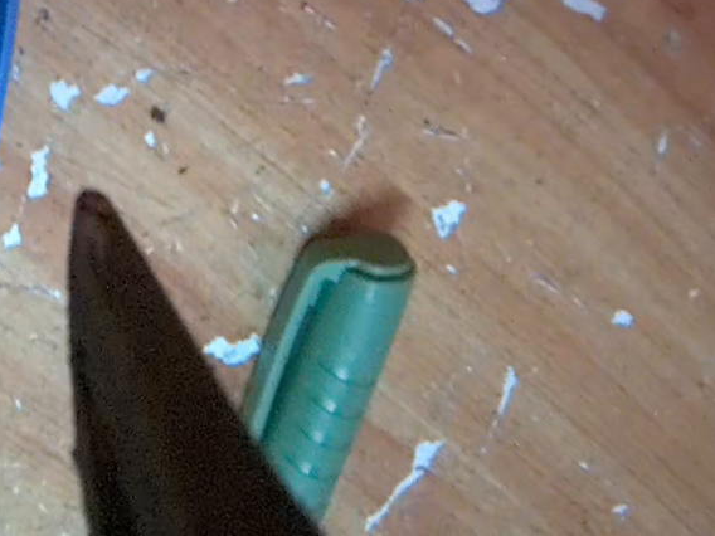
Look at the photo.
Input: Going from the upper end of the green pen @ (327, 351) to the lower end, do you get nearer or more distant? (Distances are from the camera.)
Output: More distant.
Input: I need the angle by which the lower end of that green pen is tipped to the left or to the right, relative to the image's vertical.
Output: 23° to the left.
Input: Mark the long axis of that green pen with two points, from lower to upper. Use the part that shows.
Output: (272, 483) and (378, 228)
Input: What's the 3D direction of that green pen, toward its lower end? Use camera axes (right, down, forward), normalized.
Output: x=-0.43, y=0.79, z=0.44
